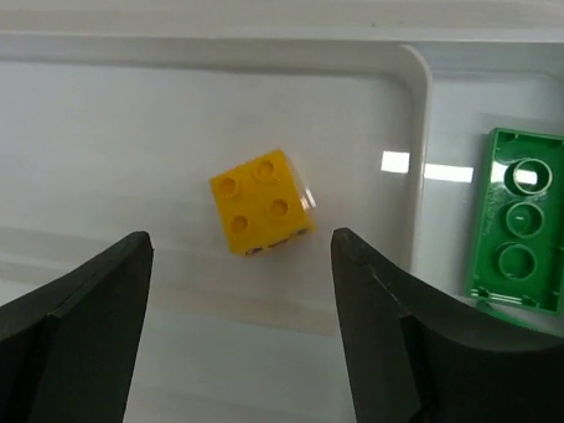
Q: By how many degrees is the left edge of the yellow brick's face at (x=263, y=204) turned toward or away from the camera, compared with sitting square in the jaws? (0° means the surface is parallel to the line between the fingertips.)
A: away by 13°
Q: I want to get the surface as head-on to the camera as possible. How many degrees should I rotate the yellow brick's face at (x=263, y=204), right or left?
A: turn it right by 12°
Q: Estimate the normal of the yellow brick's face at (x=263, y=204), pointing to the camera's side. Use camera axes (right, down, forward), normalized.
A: x=-0.18, y=0.06, z=-0.98
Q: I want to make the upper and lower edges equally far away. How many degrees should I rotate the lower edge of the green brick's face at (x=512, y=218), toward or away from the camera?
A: turn it away from the camera by 1°
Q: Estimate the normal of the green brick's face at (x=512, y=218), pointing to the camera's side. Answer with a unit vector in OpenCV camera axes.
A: x=-0.25, y=-0.03, z=-0.97
